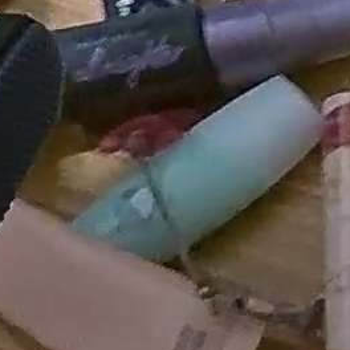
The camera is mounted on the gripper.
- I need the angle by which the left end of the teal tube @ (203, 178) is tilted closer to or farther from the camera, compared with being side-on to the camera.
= 2 degrees closer.
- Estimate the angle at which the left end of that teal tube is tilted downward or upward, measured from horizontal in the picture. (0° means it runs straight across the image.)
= 37 degrees down.
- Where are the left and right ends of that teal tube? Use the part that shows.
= (95, 255) and (309, 97)
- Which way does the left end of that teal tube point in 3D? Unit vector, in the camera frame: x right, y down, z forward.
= (-0.80, 0.61, -0.01)
